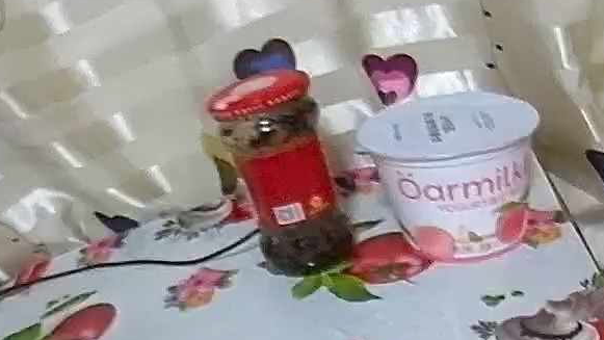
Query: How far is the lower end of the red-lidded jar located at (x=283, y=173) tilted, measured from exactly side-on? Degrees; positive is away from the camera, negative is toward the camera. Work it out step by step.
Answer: Ends: lower (x=310, y=273); upper (x=257, y=74)
Axis, upper to lower (right, down, forward): (0.22, 0.90, 0.37)
Result: 22
